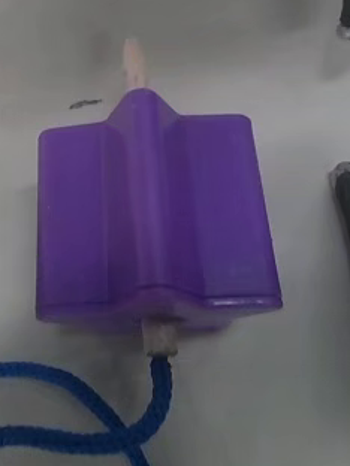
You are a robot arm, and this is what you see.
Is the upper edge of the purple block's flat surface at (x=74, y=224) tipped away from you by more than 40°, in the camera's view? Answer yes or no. no
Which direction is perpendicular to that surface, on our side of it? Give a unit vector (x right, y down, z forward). [-0.02, -0.32, -0.95]
